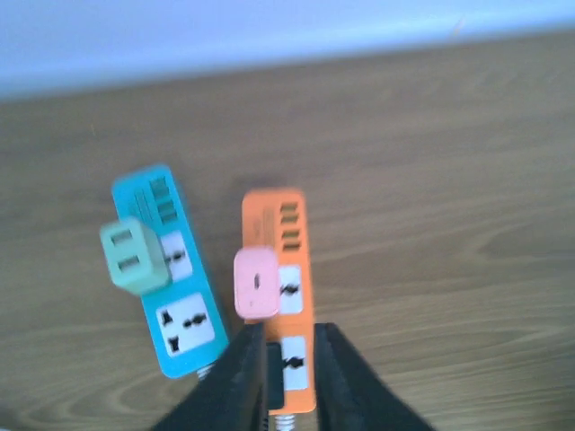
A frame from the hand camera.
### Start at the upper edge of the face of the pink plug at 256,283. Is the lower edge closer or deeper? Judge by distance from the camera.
closer

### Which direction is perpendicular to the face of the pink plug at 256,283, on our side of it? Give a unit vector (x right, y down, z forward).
[0.01, -0.33, -0.95]

